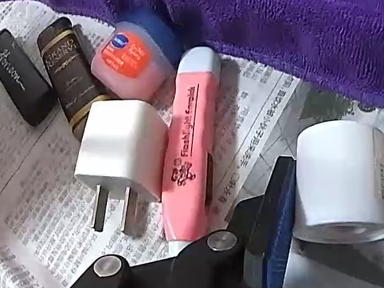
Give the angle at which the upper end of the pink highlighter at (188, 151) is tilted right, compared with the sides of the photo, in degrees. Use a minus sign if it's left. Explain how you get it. Ends: upper (202, 46); lower (183, 256)
Result: 5
